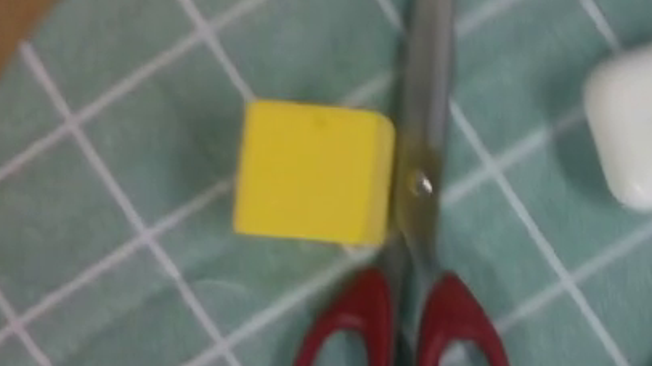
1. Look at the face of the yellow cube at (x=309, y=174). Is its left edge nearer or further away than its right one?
Further away
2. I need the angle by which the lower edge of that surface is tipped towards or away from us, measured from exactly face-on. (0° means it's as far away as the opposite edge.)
Towards by 5°
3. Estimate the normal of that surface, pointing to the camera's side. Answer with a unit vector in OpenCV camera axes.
(-0.22, -0.08, -0.97)
